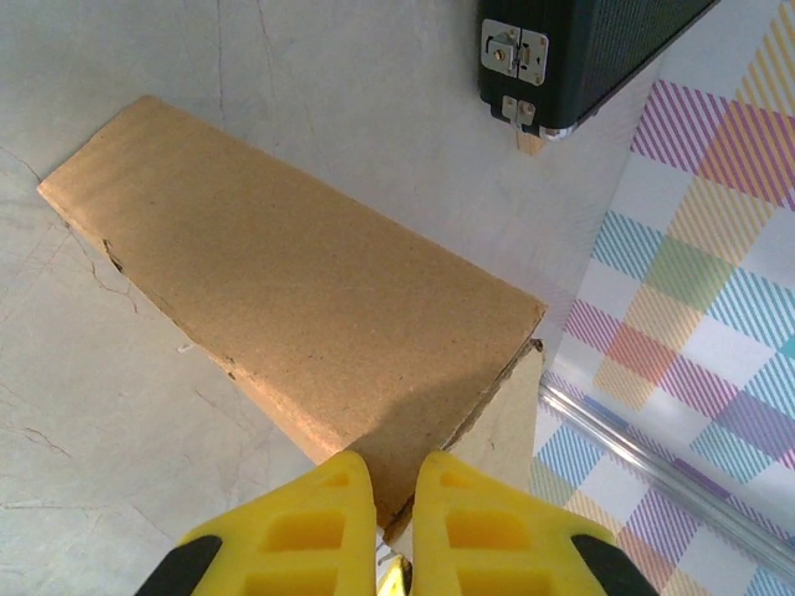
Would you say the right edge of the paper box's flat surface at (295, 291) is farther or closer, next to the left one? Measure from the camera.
Closer
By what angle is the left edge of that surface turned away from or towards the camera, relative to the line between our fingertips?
11° away
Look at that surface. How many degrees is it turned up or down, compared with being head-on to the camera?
32° up
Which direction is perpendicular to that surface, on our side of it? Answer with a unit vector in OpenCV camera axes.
[-0.19, -0.49, -0.85]
